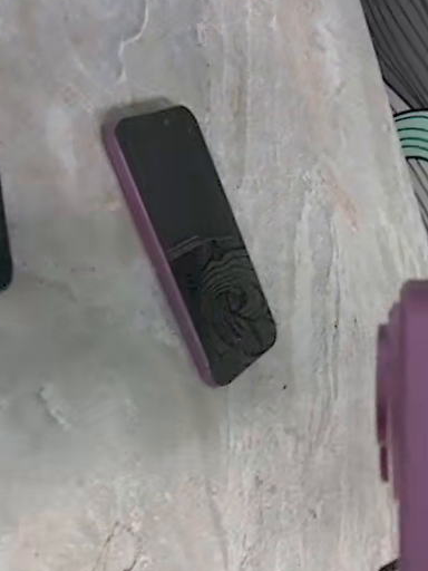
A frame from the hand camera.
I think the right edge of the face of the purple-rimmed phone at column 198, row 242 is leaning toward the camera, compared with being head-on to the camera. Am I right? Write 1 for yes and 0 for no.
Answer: 0
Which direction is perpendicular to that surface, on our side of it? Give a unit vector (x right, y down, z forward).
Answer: x=0.74, y=-0.23, z=-0.63
